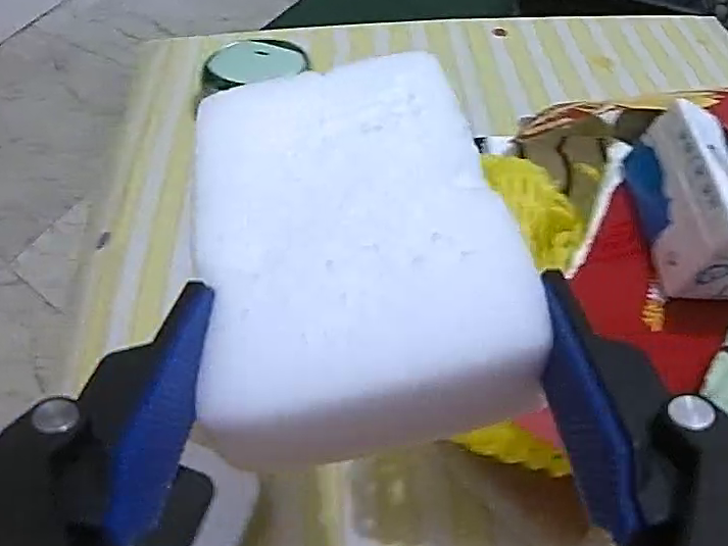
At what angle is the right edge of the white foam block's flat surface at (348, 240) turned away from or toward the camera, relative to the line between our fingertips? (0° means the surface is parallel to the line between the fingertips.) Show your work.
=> Normal (right, down, forward): [-0.11, -0.61, -0.79]
Line between the fingertips: [1.00, 0.00, 0.00]
Result: toward by 7°
